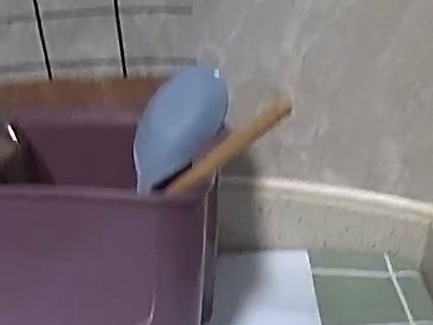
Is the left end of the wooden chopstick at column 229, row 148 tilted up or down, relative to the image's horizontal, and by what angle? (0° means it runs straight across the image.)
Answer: 38 degrees down.
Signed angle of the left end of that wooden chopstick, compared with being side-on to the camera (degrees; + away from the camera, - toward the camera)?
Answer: 45
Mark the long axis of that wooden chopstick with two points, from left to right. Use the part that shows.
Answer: column 167, row 197 and column 291, row 101
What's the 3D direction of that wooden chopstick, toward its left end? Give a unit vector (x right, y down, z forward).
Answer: (-0.53, 0.45, 0.72)
